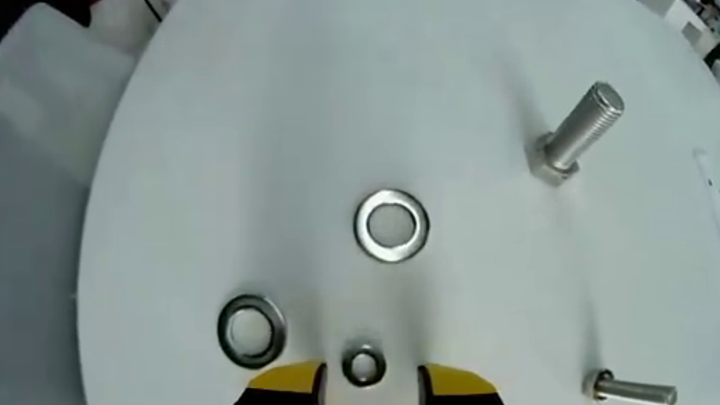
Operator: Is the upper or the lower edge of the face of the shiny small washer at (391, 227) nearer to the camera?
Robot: lower
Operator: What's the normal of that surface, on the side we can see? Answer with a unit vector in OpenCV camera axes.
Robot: (-0.02, -0.39, -0.92)
